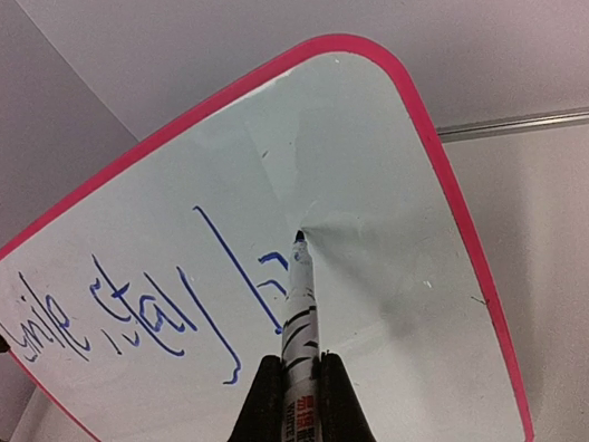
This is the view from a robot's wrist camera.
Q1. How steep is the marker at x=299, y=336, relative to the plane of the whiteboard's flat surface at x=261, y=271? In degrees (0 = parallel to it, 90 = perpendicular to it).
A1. 81 degrees.

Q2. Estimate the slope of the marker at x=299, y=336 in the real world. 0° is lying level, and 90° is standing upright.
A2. 18 degrees.

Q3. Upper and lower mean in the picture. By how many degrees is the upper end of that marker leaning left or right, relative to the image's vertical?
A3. Right by 1 degree.

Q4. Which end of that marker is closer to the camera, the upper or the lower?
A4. The lower end.

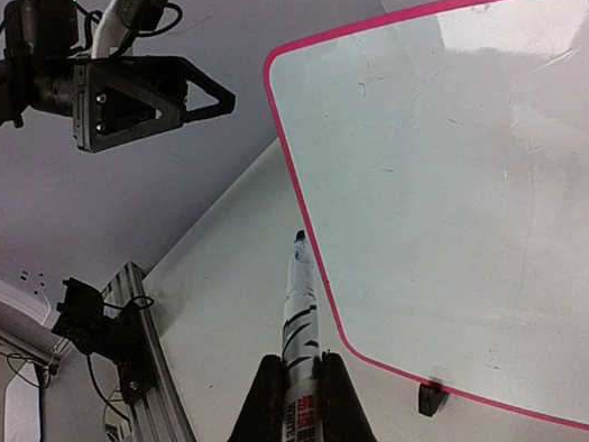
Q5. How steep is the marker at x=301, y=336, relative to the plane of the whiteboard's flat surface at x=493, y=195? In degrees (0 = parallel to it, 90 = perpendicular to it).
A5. 48 degrees.

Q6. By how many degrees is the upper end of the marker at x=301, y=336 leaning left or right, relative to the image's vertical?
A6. Right by 1 degree.

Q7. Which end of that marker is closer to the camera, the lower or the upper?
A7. The lower end.

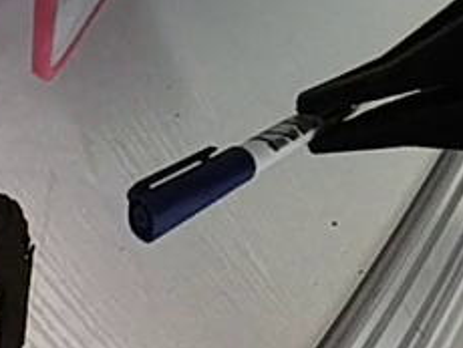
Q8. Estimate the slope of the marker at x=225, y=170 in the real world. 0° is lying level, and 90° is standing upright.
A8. 6 degrees.

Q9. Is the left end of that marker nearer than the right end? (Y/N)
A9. Y

